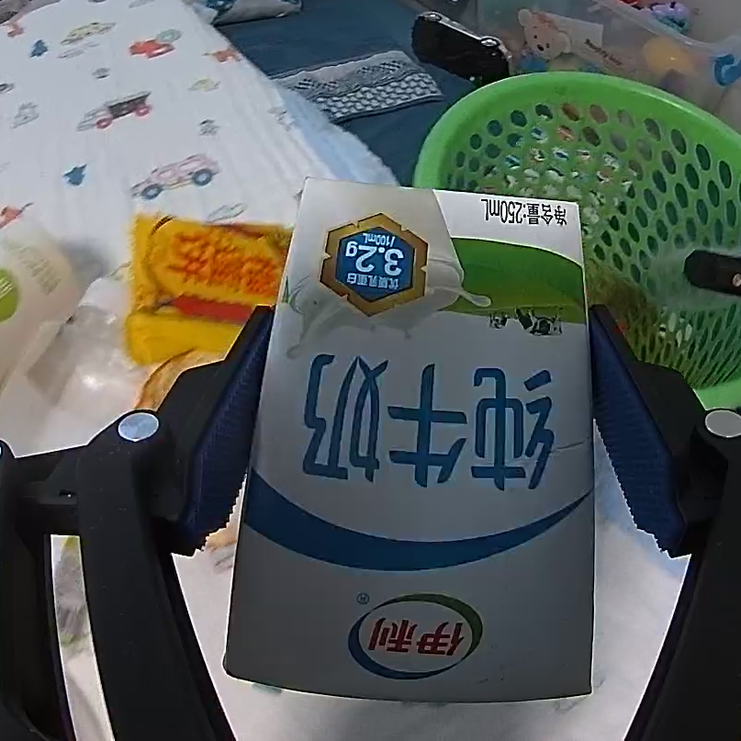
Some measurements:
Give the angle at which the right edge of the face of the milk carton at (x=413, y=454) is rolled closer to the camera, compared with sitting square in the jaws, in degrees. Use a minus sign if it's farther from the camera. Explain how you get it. Normal (right, down, forward): x=-0.03, y=-0.33, z=-0.94
Line between the fingertips: x=1.00, y=0.02, z=-0.08
Result: -2
